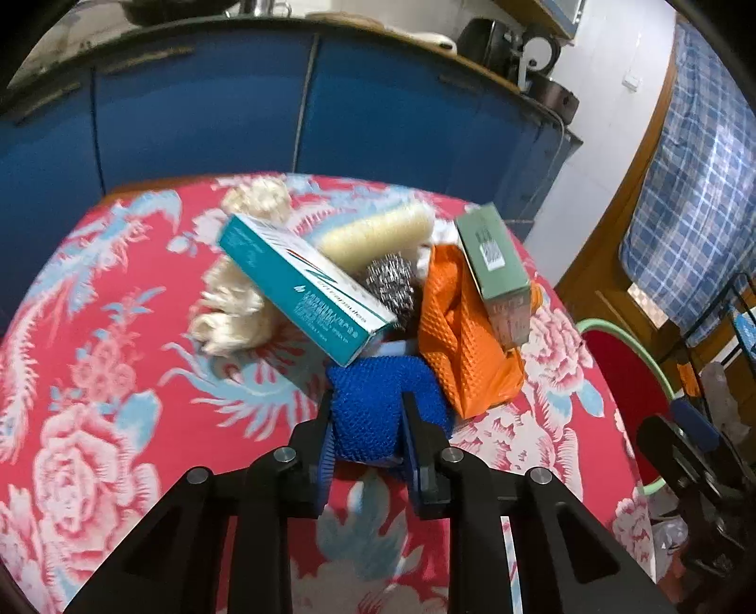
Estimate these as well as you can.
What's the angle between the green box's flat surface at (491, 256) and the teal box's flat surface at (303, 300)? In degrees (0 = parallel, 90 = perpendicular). 37°
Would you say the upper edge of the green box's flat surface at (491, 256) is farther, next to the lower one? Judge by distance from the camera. yes
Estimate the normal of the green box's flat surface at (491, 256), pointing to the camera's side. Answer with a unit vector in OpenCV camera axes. (-0.40, -0.43, -0.81)
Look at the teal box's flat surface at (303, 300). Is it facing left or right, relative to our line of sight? left
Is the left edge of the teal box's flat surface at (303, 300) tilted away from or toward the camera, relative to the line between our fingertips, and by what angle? away from the camera by 11°
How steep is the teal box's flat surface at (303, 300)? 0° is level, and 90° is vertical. 55°
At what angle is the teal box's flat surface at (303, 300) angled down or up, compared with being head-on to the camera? down by 7°
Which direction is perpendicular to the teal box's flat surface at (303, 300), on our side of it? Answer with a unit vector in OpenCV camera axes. (-0.16, 0.13, -0.98)
